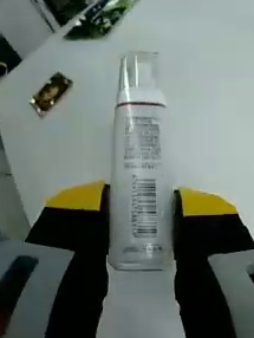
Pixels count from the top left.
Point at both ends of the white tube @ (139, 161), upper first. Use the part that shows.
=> (136, 52) and (143, 269)
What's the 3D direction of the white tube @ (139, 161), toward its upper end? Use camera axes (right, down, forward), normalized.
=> [0.00, -0.95, 0.30]
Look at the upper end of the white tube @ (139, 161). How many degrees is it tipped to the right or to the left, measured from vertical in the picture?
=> 2 deg left.
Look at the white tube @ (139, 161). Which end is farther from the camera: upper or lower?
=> Upper.
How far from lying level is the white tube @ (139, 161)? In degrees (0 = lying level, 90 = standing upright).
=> 9 deg.
